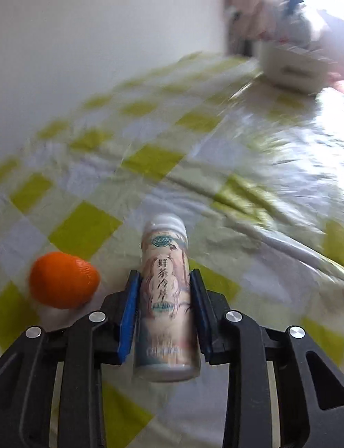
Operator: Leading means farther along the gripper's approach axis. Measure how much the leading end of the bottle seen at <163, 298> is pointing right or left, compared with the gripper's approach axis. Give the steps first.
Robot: Ends: upper <162, 213>; lower <165, 382>
Axis, lower to upper (right, down, forward): (-0.05, -0.70, 0.71)
Fingers: (-0.04, -0.25, 0.97)
Result: 1° left.
